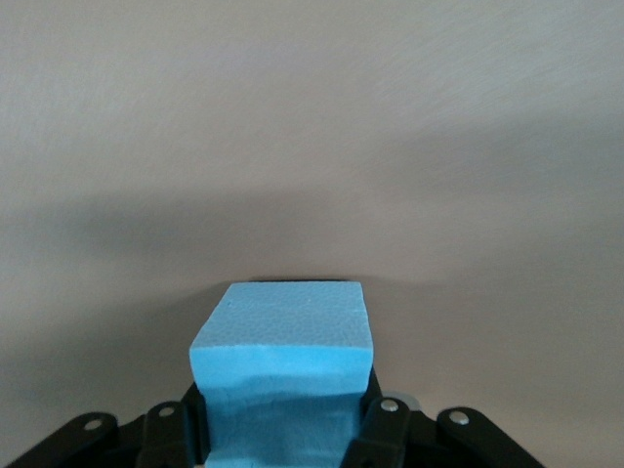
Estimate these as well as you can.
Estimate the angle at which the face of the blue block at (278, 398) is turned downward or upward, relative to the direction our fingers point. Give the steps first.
Normal (right, down, forward): [-0.03, 0.23, -0.97]
Fingers: [0.00, -0.11, 0.99]
Result: downward by 7°
